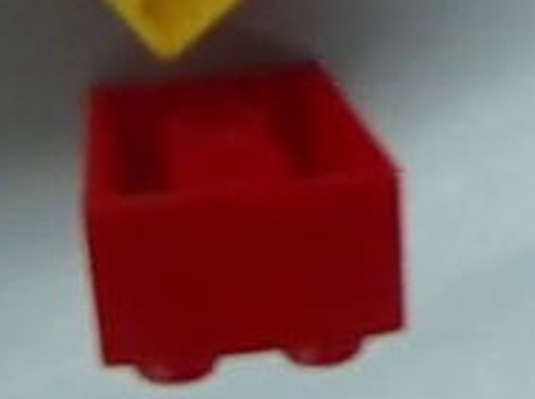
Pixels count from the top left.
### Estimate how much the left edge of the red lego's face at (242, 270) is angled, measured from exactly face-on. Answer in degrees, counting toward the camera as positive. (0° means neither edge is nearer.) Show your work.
Normal (right, down, forward): (0.14, 0.36, -0.92)
Result: 8

